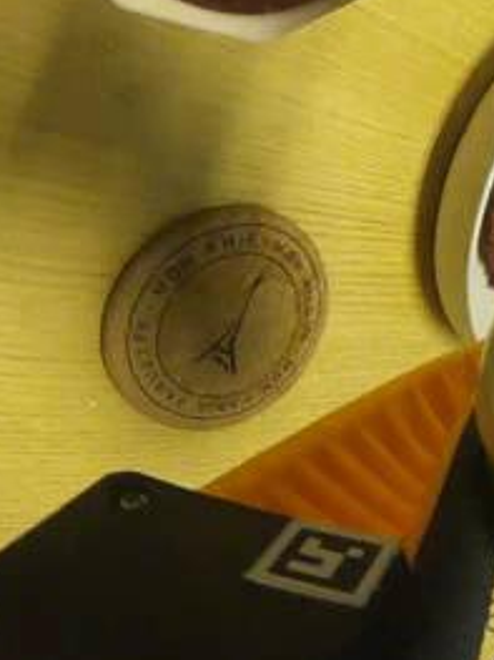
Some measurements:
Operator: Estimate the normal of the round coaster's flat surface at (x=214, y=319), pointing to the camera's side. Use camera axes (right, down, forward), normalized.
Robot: [0.60, 0.38, -0.71]
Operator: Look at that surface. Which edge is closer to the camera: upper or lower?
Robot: upper
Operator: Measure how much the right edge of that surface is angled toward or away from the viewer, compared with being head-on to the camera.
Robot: 38° away
